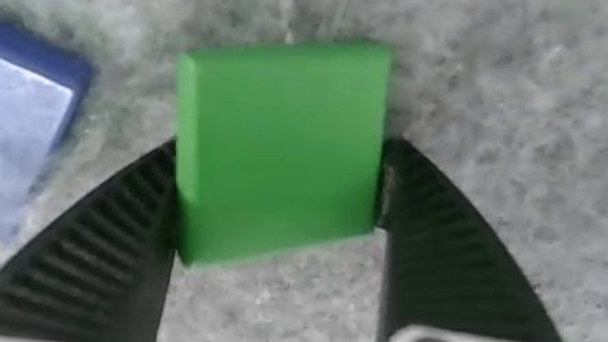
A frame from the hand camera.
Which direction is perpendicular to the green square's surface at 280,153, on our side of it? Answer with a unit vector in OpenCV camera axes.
[0.29, 0.49, -0.82]

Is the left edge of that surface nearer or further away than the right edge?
nearer

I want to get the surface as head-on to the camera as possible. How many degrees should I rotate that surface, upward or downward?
turn it 29 degrees up

